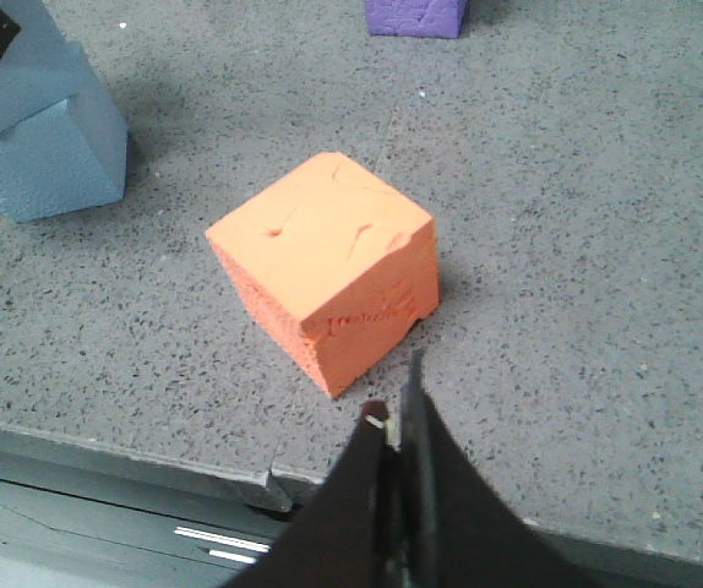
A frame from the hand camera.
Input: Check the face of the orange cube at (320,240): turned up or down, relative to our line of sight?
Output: up
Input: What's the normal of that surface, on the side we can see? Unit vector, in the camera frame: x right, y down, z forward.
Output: (-0.15, -0.58, -0.80)
